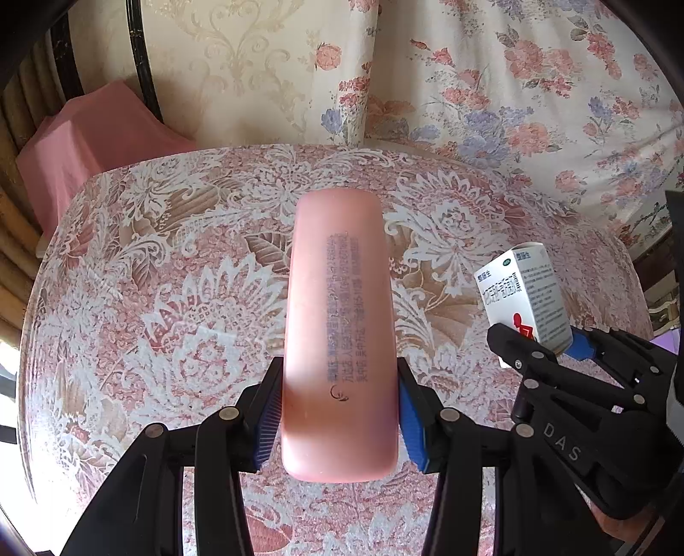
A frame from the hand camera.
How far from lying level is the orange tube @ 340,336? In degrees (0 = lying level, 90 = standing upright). 3 deg
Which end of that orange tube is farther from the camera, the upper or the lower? upper
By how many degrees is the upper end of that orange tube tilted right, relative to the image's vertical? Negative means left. 0
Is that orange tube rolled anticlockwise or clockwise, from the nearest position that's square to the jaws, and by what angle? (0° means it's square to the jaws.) 0 deg
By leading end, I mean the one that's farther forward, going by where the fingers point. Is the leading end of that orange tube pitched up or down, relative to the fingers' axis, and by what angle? 54 deg up
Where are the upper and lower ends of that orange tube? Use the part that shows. 339,188 and 340,482
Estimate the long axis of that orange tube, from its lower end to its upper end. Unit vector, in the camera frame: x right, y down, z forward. x=-0.01, y=-0.91, z=0.41
